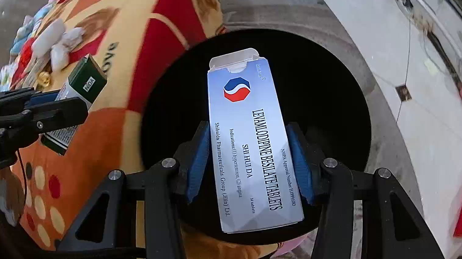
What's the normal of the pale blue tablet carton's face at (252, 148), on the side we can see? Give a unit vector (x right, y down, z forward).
(-0.19, -0.33, -0.92)
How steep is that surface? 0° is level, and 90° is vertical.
3 deg
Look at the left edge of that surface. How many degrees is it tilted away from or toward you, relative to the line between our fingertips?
7 deg away
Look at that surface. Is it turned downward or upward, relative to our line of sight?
up
